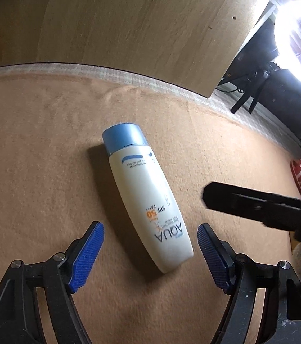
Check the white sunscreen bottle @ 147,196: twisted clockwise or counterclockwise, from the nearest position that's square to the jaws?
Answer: CCW
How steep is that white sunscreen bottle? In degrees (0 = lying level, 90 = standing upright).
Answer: 3 deg
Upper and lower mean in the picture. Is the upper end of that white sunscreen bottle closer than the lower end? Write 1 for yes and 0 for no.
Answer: 0
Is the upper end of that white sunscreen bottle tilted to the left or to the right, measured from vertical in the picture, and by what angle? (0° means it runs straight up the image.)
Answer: left by 24 deg
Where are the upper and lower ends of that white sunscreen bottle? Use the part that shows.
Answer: 116,124 and 179,266
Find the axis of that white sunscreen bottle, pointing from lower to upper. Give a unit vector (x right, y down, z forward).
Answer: (-0.40, -0.88, 0.24)
